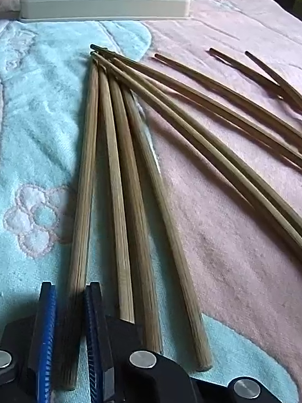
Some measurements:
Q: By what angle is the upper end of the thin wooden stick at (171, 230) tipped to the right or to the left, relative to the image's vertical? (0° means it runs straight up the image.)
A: 17° left
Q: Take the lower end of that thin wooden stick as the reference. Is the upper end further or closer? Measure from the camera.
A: Further
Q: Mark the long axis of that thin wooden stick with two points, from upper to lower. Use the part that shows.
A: (124, 92) and (206, 370)
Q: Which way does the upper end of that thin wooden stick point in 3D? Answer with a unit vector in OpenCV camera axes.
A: x=-0.22, y=-0.76, z=0.61
